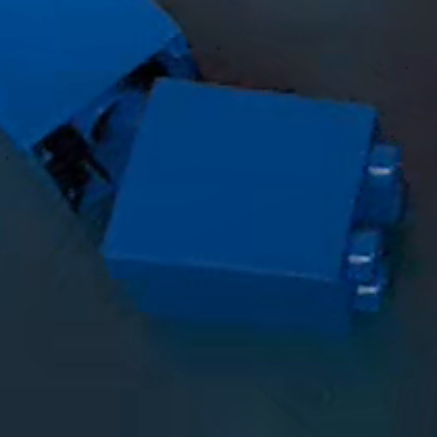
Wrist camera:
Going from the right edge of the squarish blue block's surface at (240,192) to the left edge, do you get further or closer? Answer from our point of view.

further

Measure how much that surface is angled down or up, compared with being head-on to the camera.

22° up

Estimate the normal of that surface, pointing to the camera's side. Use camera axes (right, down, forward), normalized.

x=-0.19, y=-0.35, z=-0.92

